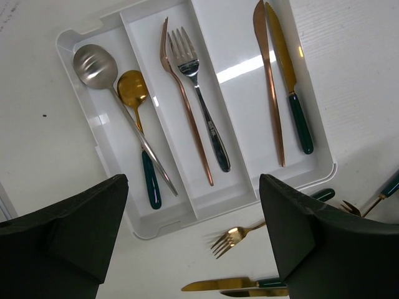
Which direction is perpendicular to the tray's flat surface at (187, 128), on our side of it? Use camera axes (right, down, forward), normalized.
(0.02, 0.15, -0.99)
